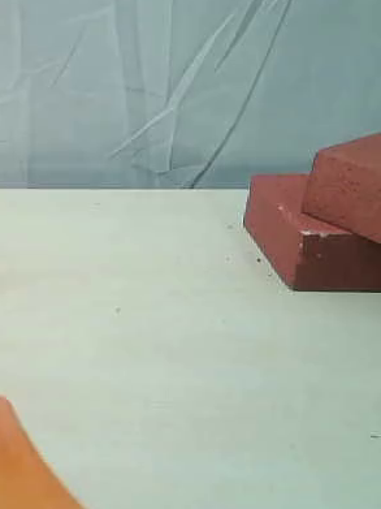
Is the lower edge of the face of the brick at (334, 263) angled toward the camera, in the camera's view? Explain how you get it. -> Normal (right, down, forward): (0.24, 0.51, -0.83)
Result: No
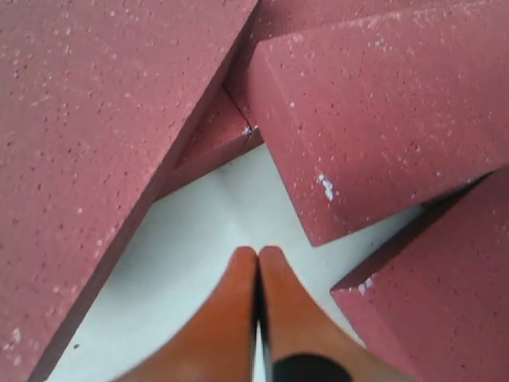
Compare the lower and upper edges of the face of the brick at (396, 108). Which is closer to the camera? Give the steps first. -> Normal (right, down, forward): (0.25, -0.27, -0.93)
Result: Lower
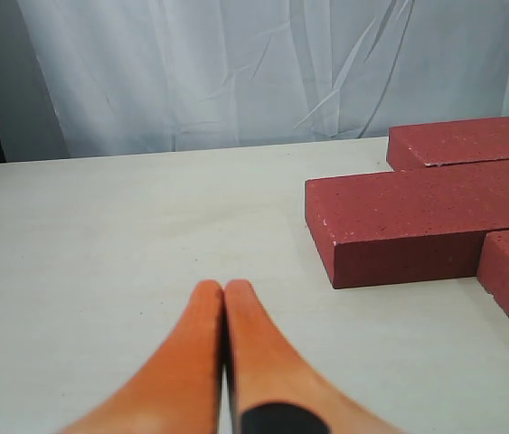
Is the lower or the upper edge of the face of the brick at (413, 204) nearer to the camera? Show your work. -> Normal (right, down, forward): (-0.05, -0.84, -0.53)
Result: Lower
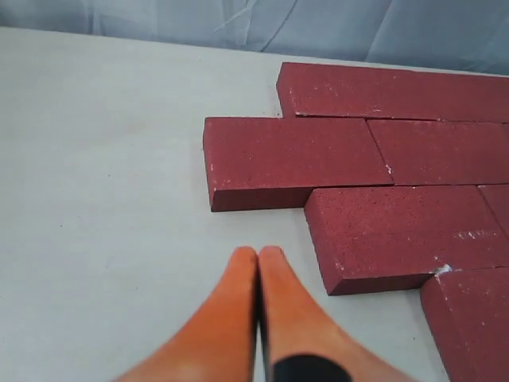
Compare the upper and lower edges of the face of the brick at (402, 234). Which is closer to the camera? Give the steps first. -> Normal (right, down, forward): (0.18, -0.57, -0.80)
Result: Lower
